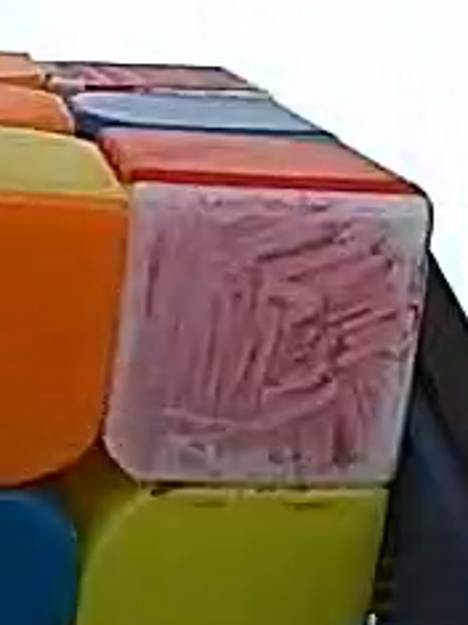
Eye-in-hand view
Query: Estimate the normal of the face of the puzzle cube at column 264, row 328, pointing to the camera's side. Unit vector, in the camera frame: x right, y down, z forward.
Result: (0.24, 0.27, -0.93)
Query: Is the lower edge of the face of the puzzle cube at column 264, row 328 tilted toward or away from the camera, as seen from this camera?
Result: Away
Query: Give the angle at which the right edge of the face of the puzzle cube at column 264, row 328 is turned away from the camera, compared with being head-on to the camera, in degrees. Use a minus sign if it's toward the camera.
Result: 15
